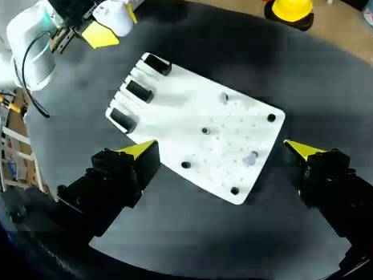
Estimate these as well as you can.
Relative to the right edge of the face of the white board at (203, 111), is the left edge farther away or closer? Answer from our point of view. Farther away
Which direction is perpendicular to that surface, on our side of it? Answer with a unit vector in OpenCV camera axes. x=-0.30, y=-0.12, z=-0.95
